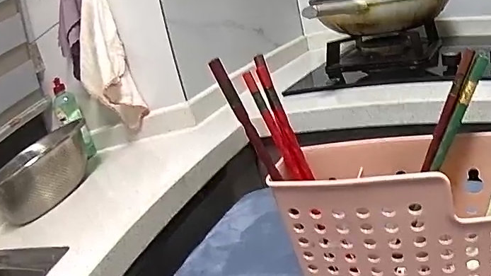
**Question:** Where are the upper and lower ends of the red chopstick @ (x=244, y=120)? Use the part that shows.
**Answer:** (x=212, y=59) and (x=279, y=181)

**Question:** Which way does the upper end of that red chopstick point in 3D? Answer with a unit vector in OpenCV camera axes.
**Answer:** x=-0.50, y=-0.85, z=-0.17

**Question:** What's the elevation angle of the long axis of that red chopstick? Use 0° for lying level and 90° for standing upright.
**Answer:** 76°

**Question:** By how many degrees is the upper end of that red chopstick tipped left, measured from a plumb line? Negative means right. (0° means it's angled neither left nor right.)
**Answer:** 11

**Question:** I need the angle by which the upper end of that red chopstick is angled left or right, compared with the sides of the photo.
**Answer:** 29° left

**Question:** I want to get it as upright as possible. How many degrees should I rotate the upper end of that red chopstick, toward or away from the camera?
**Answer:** turn it 8° toward the camera

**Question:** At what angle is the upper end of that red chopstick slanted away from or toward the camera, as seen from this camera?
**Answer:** 8° toward the camera

